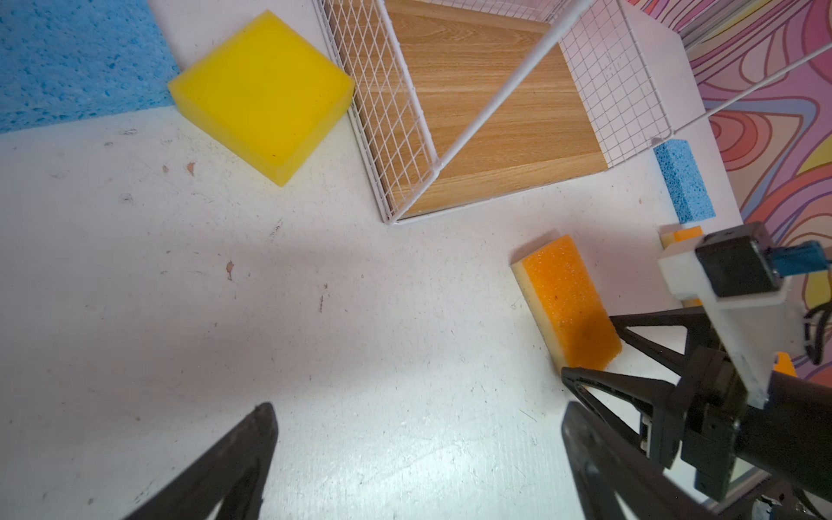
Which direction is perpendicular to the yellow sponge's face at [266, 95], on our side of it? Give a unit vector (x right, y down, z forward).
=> (0.38, -0.22, -0.90)
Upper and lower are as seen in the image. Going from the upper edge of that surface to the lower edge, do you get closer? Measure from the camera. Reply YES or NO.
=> YES
